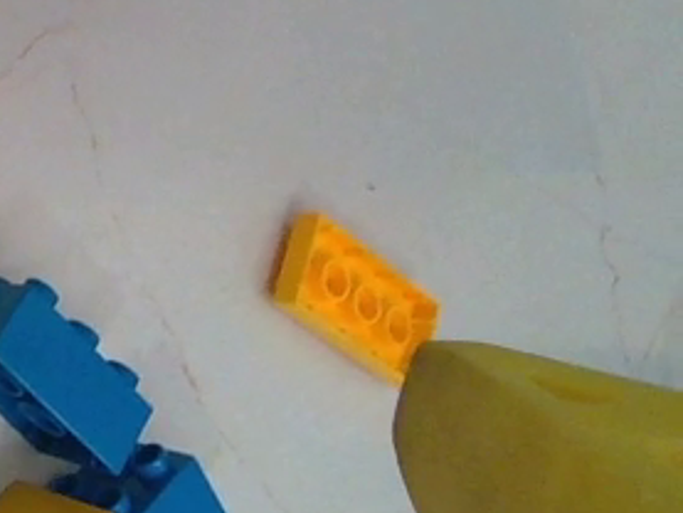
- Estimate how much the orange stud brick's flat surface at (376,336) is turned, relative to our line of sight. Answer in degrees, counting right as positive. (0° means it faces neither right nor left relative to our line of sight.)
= 50
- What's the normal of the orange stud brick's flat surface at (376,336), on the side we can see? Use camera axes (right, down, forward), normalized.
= (0.75, -0.09, -0.66)
